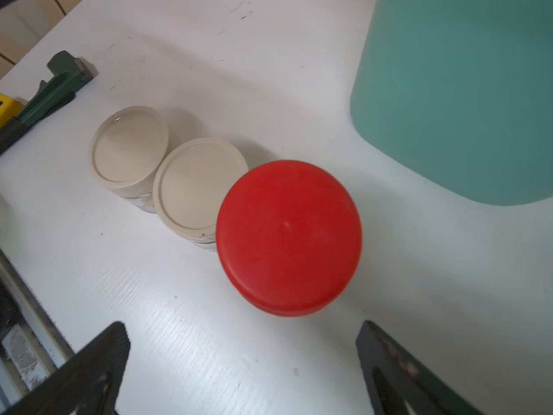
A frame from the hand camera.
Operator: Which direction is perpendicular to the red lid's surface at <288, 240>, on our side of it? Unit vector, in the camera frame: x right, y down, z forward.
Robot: (0.03, -0.27, -0.96)
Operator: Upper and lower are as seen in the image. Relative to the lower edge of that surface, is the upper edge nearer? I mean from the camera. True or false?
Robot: false
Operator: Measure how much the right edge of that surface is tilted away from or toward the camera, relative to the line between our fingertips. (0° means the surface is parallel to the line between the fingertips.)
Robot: toward the camera by 7 degrees
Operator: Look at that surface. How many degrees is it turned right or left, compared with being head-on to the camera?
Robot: right by 5 degrees
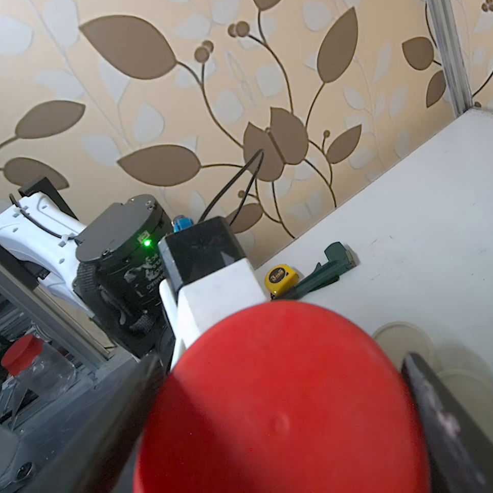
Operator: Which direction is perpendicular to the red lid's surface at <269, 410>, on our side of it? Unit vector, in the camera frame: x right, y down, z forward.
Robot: (-0.17, -0.59, -0.79)
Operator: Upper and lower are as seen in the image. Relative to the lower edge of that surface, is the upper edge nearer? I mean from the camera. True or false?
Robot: false
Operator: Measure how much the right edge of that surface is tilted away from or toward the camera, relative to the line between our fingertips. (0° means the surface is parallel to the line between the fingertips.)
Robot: toward the camera by 6 degrees
